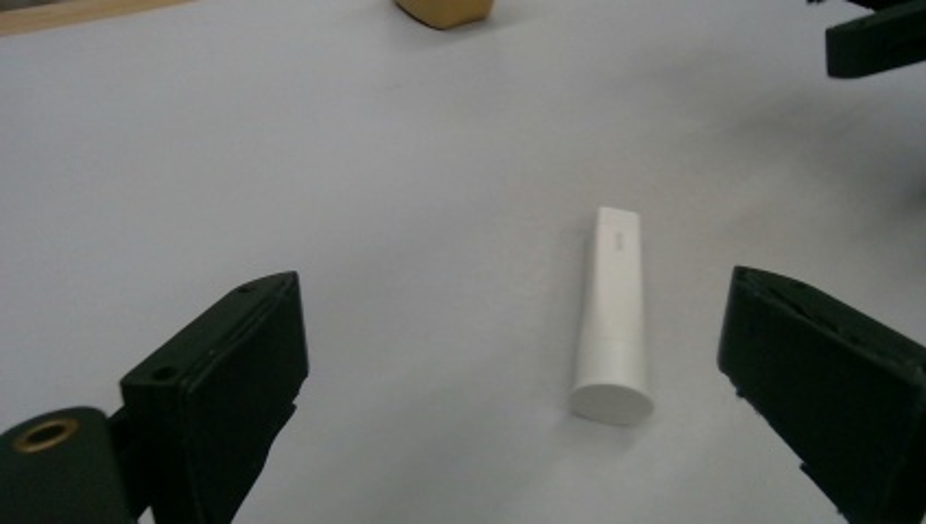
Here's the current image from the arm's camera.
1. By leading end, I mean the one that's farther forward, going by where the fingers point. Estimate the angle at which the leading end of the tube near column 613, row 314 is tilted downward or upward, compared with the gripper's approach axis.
upward by 31°
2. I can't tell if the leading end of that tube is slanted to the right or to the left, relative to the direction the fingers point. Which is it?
to the right
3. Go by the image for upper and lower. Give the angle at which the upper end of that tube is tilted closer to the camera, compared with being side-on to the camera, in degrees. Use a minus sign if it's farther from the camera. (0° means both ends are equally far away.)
-39
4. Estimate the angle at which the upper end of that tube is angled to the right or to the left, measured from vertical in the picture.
to the right by 2°
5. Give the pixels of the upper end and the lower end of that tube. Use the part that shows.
column 616, row 208 and column 609, row 424
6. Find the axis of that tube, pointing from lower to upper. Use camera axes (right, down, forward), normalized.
[0.23, -0.73, 0.64]
